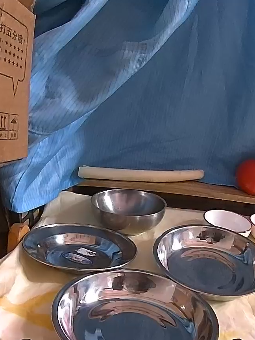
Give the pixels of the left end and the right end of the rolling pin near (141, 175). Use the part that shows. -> (78, 174) and (203, 178)
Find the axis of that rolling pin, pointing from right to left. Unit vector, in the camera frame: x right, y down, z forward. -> x=-1.00, y=-0.02, z=-0.07
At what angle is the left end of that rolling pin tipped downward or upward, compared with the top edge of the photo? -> Upward by 2°.
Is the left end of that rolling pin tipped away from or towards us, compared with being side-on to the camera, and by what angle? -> Towards us by 7°.
